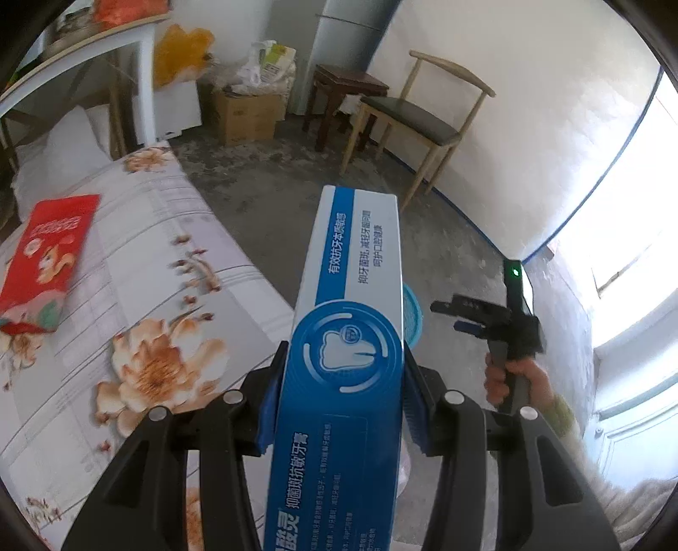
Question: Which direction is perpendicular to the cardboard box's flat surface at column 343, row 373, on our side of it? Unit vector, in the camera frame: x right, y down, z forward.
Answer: x=0.07, y=-0.58, z=-0.81

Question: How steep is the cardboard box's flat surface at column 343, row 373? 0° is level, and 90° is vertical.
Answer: 11 degrees

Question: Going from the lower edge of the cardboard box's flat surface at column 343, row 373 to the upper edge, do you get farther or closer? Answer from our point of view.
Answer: farther

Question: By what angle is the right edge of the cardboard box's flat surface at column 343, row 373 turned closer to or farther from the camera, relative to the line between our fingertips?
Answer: 3 degrees farther from the camera

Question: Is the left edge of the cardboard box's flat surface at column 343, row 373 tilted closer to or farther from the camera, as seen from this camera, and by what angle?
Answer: 5 degrees closer to the camera

